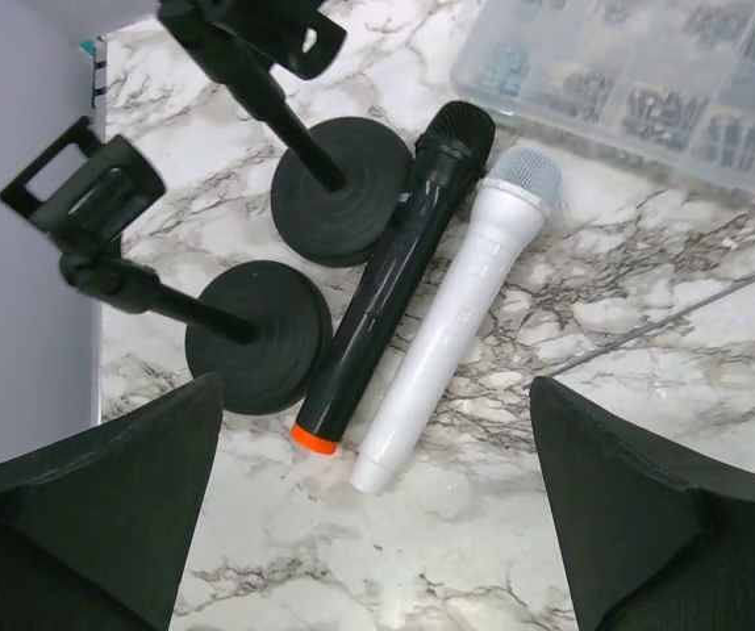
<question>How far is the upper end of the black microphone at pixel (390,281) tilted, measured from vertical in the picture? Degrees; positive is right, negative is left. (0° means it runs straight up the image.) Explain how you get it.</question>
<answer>Ends: upper (476,107); lower (308,448)
Result: 26</answer>
